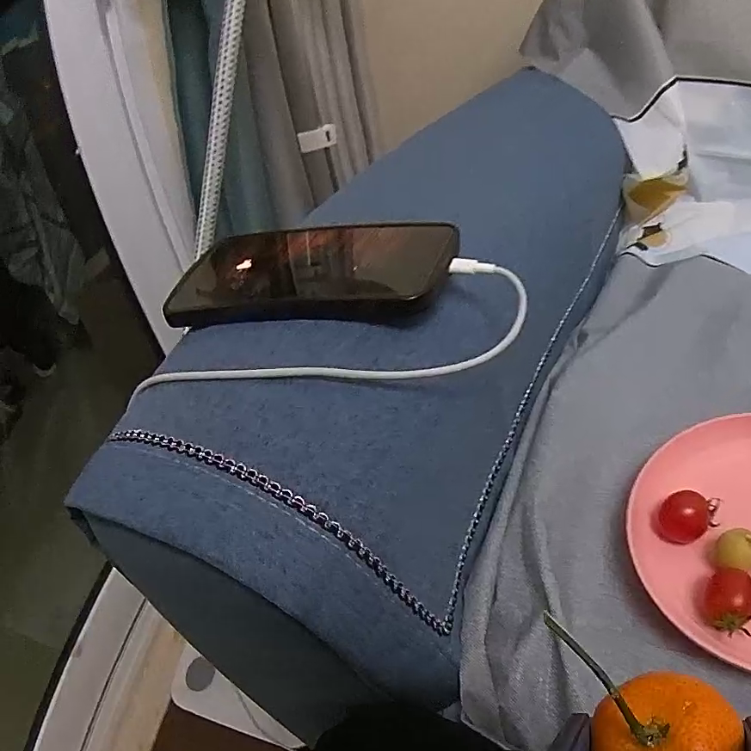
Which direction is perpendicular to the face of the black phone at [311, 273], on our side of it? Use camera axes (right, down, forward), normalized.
[-0.20, -0.72, -0.66]
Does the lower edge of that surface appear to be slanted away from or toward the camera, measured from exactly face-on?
toward
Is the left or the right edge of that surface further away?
left
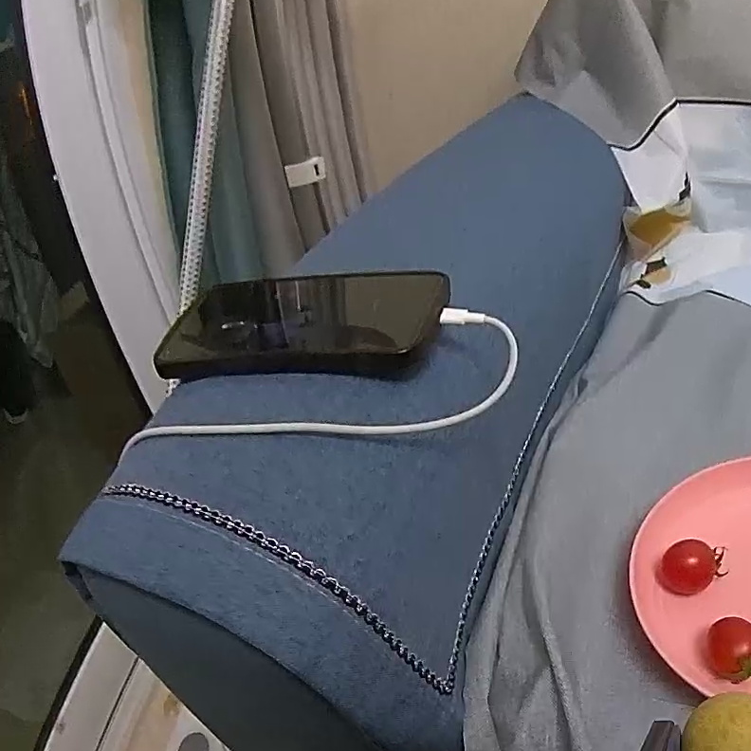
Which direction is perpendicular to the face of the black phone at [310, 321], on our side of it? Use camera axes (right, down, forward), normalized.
[-0.19, -0.77, -0.61]
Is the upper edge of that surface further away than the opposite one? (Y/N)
Y
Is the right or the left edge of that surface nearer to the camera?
right
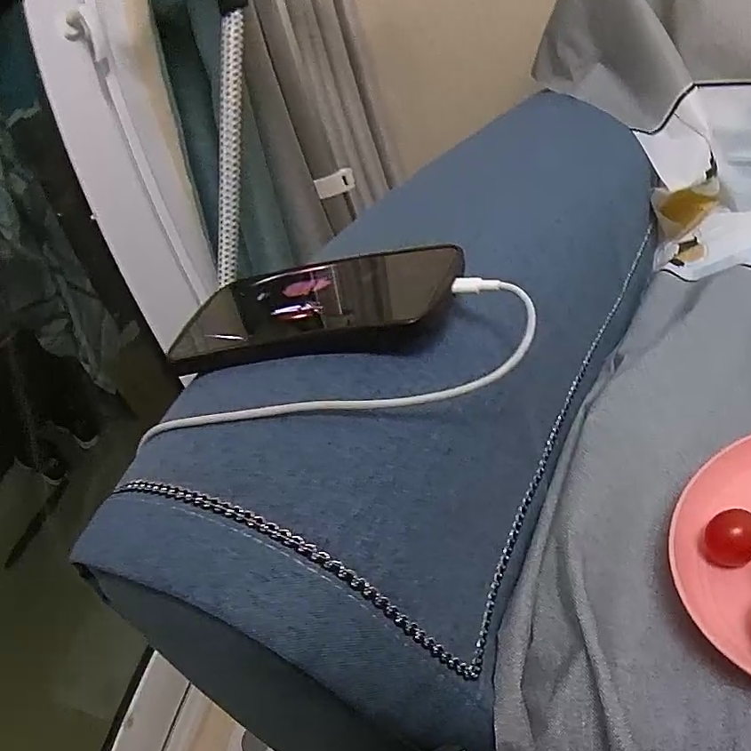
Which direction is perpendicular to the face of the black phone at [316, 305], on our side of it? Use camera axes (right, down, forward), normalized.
[-0.30, -0.76, -0.57]
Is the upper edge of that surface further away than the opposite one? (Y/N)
Y
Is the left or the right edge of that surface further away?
left
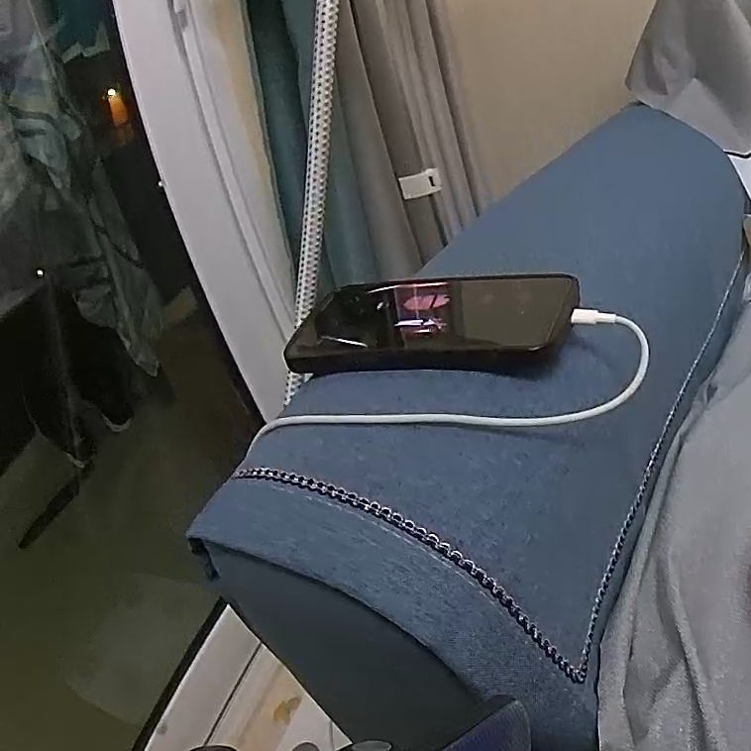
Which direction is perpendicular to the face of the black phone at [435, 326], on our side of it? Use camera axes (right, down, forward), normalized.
[-0.30, -0.79, -0.54]
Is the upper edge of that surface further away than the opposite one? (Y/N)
Y
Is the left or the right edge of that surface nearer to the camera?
right
